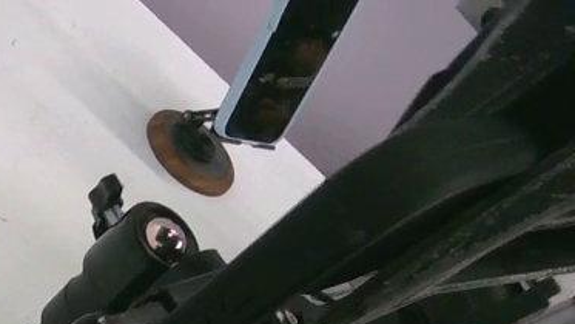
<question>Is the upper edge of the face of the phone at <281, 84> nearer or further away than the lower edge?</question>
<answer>nearer</answer>
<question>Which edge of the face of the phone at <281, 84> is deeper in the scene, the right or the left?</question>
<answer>right</answer>
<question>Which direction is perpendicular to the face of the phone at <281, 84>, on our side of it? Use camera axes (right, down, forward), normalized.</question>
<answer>x=0.54, y=0.55, z=-0.64</answer>
